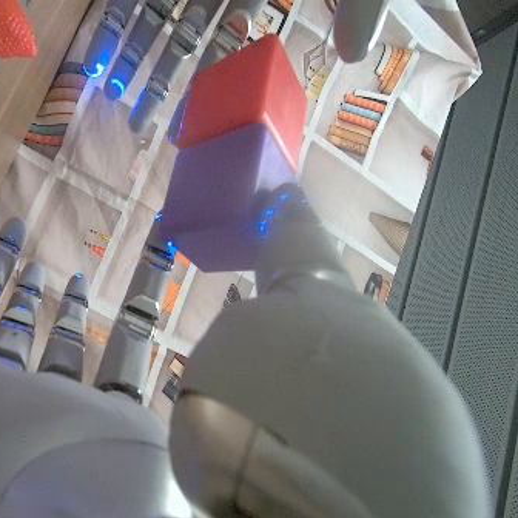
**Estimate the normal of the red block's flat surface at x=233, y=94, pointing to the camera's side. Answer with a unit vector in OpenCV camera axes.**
[-0.32, -0.45, -0.83]

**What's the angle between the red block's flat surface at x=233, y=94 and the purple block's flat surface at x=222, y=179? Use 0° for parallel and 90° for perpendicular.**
1 degree

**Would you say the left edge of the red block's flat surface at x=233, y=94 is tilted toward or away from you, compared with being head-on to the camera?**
away

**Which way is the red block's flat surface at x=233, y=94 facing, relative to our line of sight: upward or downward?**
up

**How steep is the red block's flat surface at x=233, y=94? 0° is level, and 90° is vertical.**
32 degrees

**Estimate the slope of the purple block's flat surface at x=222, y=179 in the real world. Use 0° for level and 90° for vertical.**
32 degrees

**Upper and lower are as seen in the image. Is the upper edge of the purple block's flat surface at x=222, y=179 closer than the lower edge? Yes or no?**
no

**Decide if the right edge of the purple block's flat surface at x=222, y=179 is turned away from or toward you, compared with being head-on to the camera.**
toward

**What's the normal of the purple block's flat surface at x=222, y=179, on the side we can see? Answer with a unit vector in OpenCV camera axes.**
[-0.34, -0.43, -0.84]

